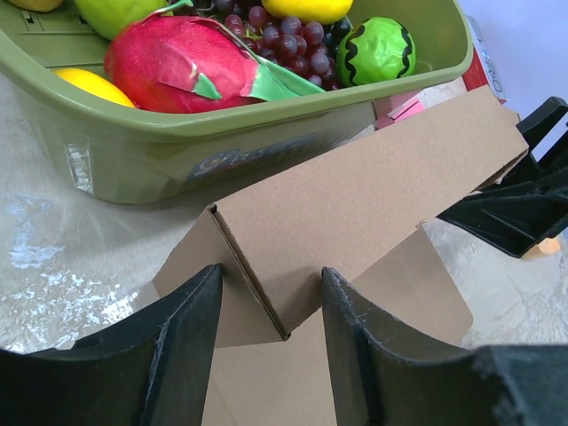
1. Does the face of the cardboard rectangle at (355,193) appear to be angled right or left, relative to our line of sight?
Right.
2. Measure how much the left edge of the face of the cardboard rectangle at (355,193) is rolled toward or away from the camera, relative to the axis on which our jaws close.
25° toward the camera.
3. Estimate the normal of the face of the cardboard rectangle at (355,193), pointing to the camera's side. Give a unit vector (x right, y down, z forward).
x=0.43, y=-0.34, z=-0.84
